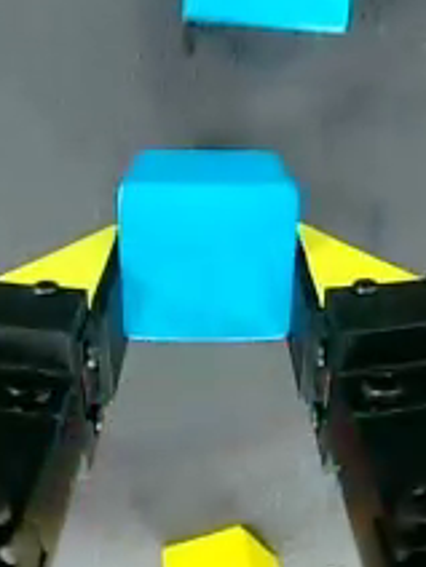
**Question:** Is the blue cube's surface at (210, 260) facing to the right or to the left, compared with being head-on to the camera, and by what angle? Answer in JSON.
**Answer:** {"direction": "right", "degrees": 2}

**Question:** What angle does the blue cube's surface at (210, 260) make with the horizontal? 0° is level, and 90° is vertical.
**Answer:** 3 deg

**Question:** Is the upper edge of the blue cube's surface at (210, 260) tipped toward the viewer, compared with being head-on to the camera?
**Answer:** yes

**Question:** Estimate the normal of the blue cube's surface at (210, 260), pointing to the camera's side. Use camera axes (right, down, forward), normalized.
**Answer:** (0.03, 0.44, -0.90)

